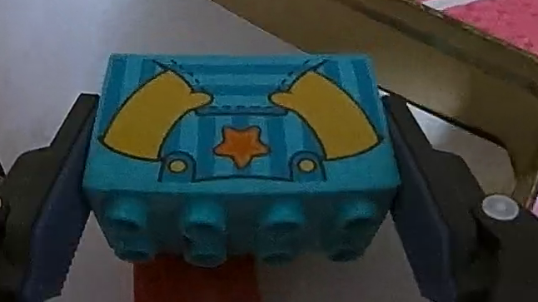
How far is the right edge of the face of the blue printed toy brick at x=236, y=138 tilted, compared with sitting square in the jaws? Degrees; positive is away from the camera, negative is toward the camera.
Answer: 1
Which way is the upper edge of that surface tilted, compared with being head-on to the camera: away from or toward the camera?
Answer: Away
